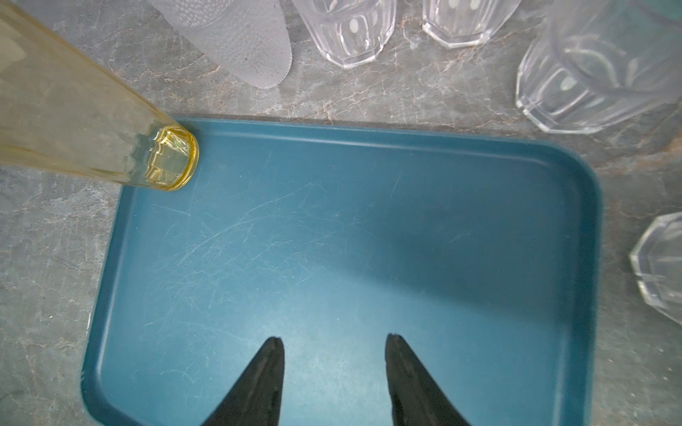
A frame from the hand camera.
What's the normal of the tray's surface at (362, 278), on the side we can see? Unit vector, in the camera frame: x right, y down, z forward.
[-0.22, -0.12, -0.97]

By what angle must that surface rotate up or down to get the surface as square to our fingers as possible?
Turn it down by 34 degrees

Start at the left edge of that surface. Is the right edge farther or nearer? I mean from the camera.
Nearer

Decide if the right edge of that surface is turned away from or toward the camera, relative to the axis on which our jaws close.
Toward

